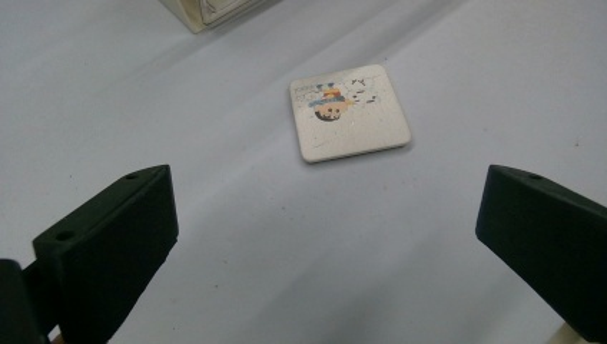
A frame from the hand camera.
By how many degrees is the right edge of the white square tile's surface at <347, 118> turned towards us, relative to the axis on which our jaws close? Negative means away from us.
7
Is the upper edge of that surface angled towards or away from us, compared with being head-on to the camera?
away
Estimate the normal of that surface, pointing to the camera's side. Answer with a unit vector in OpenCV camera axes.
[-0.12, -0.50, -0.86]
